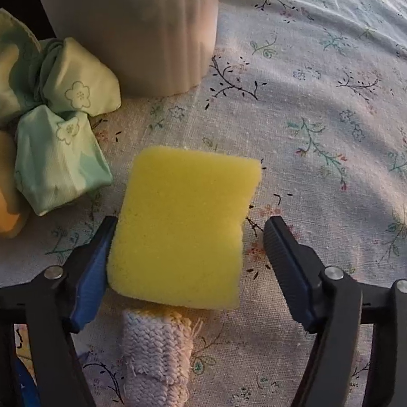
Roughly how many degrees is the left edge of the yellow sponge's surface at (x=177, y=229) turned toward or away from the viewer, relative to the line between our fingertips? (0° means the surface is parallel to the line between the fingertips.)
1° away.
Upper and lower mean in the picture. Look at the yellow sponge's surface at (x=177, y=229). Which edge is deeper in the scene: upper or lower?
Upper.
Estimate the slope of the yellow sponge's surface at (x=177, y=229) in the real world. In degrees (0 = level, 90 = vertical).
1°.
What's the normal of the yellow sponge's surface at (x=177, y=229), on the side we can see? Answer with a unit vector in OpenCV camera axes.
x=0.03, y=-0.26, z=-0.97
